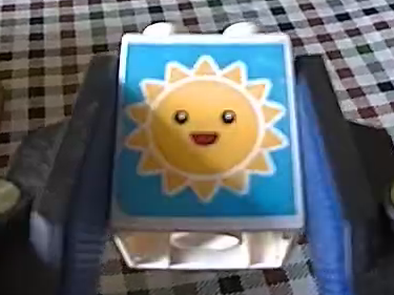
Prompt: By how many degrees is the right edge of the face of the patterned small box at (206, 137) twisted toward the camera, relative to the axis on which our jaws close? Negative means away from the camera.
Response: 1

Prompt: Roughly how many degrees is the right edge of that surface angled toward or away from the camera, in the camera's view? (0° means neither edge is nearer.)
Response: 0 deg

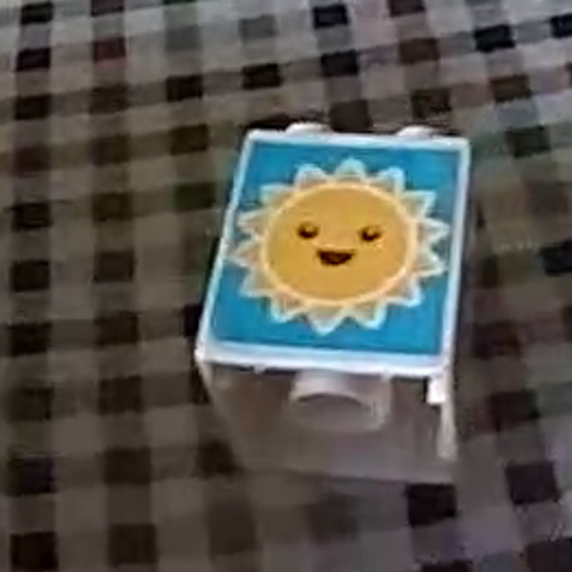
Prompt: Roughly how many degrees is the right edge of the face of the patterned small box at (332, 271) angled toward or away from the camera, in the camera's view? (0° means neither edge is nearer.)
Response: 8 deg toward

